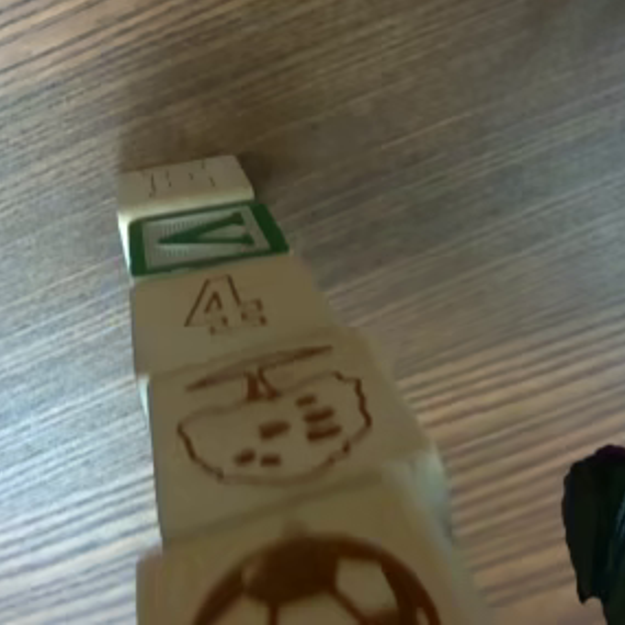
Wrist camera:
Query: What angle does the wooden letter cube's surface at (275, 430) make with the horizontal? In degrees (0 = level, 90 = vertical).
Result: 89°.
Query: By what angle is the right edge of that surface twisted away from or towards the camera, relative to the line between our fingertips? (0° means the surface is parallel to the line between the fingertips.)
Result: 10° towards.
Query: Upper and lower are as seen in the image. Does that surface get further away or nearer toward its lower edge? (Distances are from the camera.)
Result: Nearer.
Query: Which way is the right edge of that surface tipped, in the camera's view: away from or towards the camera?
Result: Towards.
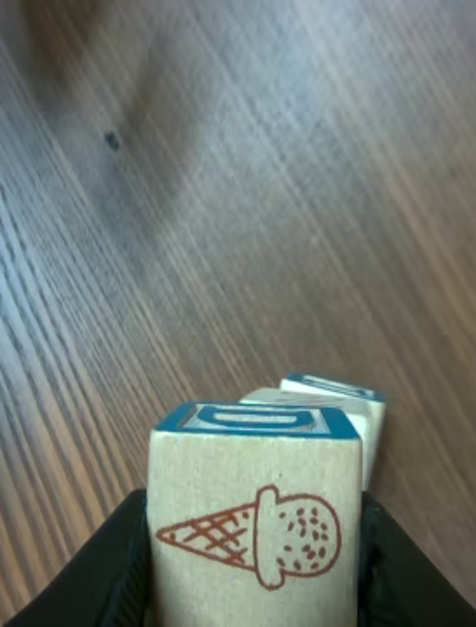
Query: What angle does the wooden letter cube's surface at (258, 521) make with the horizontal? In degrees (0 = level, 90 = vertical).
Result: 6°.
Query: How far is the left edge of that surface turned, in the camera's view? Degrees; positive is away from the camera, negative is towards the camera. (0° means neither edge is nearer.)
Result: 5
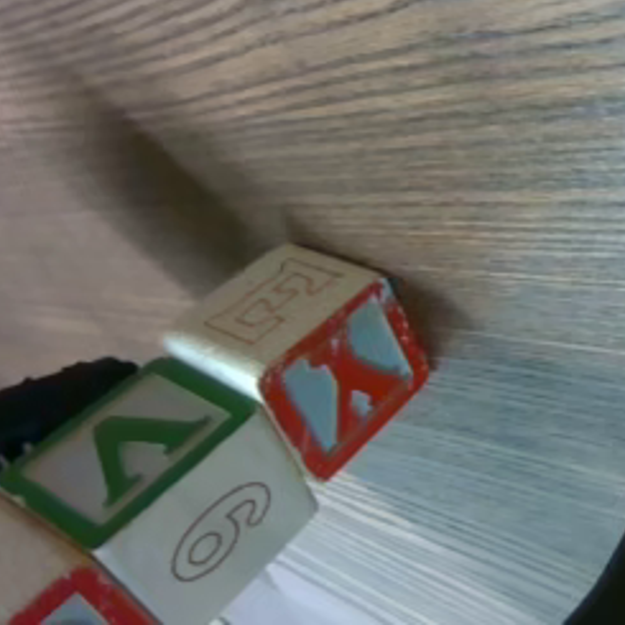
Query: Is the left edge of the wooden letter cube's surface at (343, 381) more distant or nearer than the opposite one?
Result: Nearer.
